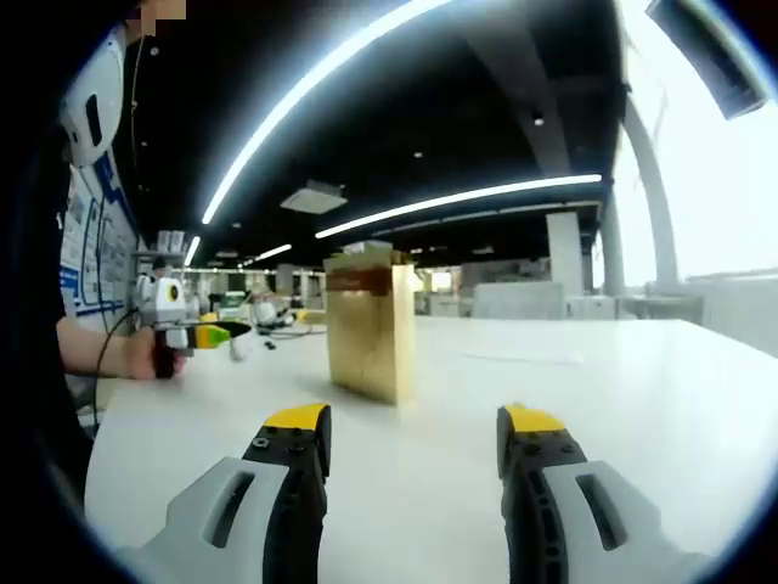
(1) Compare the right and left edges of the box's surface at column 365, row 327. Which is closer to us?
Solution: right
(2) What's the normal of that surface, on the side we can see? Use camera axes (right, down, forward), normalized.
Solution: (-0.65, 0.05, -0.76)
